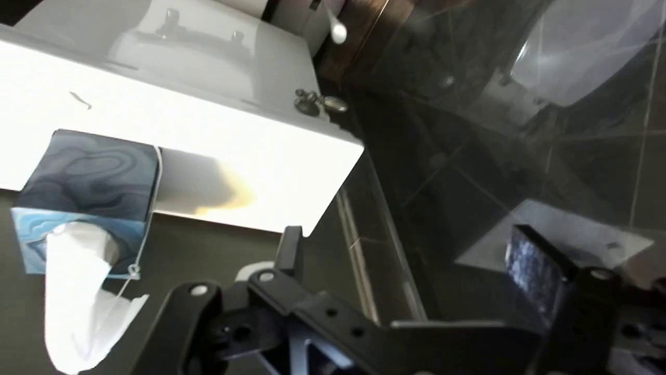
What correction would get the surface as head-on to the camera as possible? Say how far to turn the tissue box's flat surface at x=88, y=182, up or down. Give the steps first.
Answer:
Normal (right, down, forward): (0.41, -0.71, -0.58)
Result: turn it down by 46 degrees
